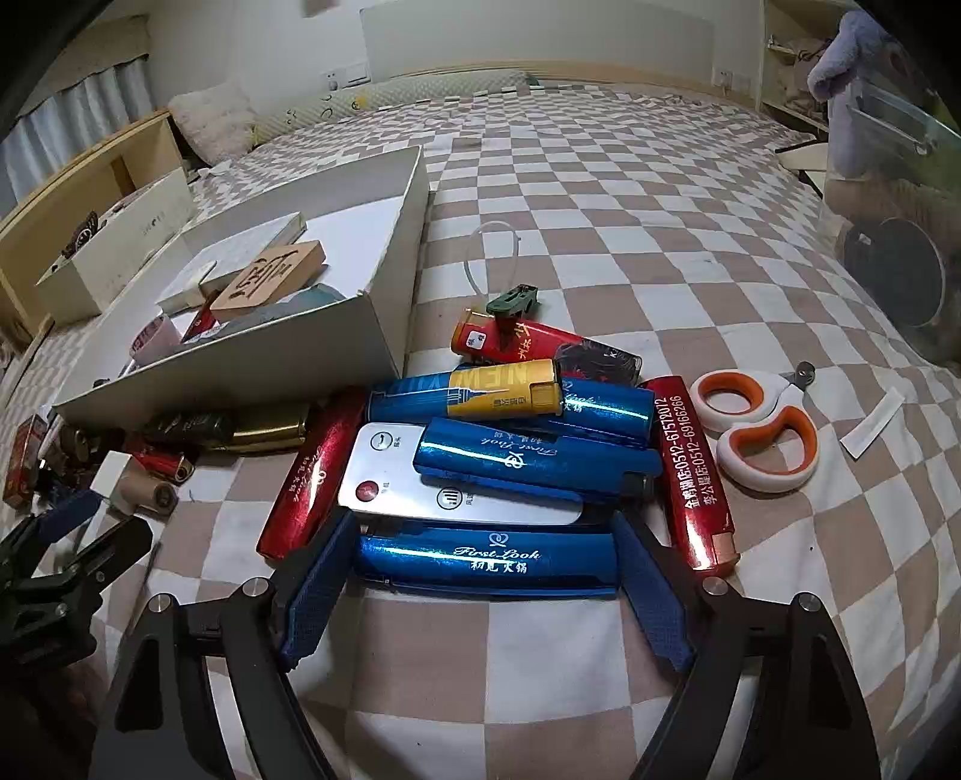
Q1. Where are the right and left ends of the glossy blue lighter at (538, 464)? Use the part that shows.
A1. (661, 478) and (415, 446)

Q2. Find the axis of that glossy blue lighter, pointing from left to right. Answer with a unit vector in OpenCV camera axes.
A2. x=0.97, y=0.10, z=-0.23

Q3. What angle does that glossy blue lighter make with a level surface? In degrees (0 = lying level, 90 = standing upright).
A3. 0 degrees

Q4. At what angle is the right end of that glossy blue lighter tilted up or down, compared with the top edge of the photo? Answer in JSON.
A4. {"direction": "down", "degrees": 7}

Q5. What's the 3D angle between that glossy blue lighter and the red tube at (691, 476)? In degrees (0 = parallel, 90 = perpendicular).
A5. 83 degrees

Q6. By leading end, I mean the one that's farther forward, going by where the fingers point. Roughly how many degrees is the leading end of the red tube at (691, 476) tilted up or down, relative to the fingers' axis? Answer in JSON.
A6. {"direction": "up", "degrees": 34}

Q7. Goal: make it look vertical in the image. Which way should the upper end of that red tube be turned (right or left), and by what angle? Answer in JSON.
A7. {"turn": "right", "degrees": 12}

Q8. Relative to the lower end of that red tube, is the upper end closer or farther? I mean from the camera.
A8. farther

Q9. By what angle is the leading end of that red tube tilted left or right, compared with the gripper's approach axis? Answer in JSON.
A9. {"direction": "right", "degrees": 8}

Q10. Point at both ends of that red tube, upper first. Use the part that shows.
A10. (663, 375) and (708, 579)

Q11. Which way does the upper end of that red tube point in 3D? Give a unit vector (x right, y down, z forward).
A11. x=0.12, y=-0.71, z=0.69

